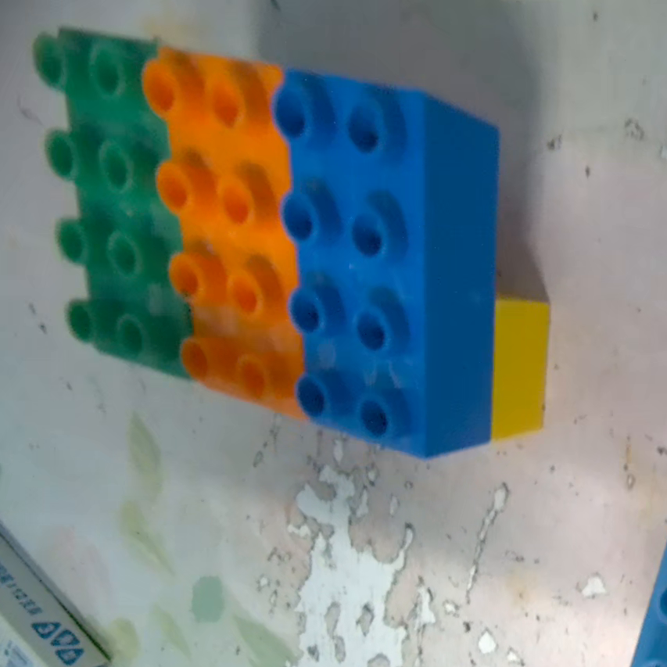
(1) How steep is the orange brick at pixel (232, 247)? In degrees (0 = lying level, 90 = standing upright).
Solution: 1°
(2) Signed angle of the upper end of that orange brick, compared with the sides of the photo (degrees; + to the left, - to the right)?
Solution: 6
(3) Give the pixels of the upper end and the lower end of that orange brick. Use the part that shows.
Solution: (209, 45) and (251, 418)
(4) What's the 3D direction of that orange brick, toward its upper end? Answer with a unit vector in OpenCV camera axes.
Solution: [0.02, -0.98, -0.18]
